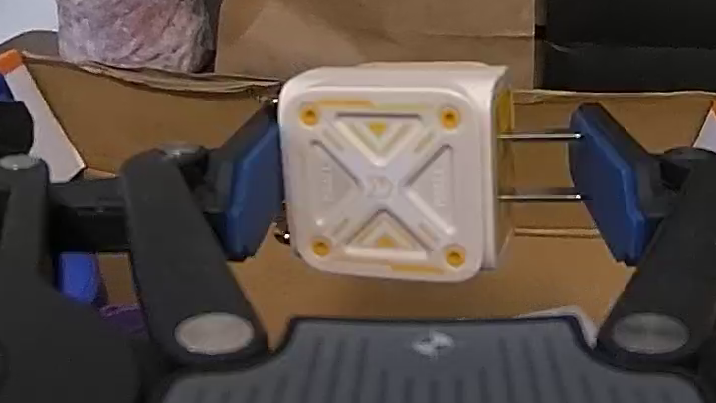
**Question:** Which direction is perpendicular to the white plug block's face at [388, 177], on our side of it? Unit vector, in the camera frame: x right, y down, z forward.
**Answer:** [-0.31, 0.32, -0.89]

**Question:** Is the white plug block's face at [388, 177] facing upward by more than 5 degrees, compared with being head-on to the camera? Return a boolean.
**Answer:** False

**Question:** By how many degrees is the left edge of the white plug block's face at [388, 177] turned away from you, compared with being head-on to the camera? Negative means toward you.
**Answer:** 17

